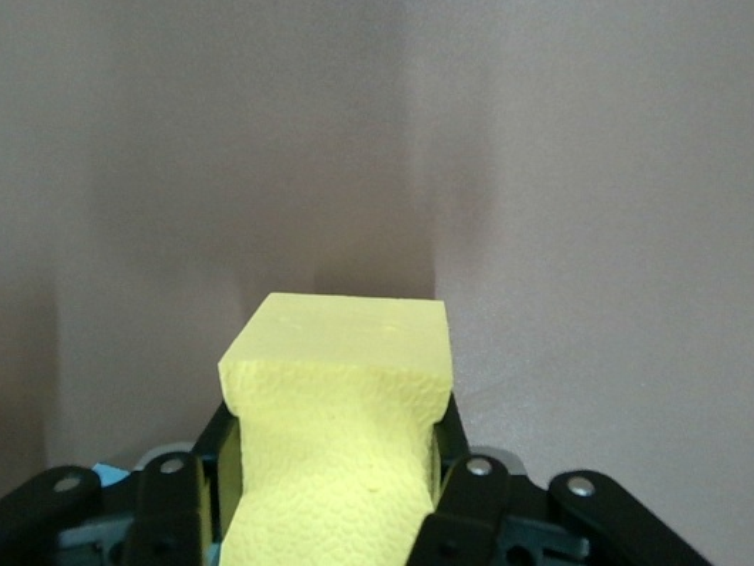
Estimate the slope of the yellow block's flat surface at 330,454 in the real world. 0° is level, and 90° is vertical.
0°.
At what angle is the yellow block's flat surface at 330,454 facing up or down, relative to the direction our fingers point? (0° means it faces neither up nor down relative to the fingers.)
Down by 4°.
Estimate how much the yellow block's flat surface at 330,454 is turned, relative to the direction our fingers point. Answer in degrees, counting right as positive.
-2
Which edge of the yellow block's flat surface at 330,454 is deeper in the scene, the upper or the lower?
Lower.
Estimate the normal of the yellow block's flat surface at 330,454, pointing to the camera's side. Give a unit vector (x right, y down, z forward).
x=-0.03, y=0.24, z=-0.97
